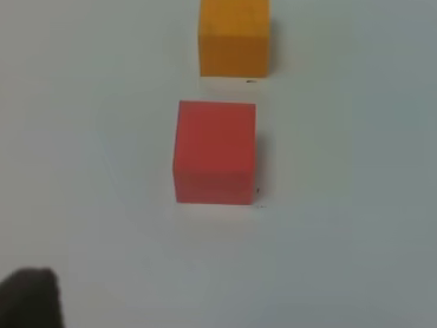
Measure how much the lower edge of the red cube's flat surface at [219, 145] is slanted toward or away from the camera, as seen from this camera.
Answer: 30° toward the camera
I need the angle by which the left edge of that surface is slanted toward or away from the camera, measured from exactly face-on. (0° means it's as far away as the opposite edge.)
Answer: 1° toward the camera
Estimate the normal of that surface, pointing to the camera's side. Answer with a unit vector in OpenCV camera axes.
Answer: [0.02, -0.48, -0.88]
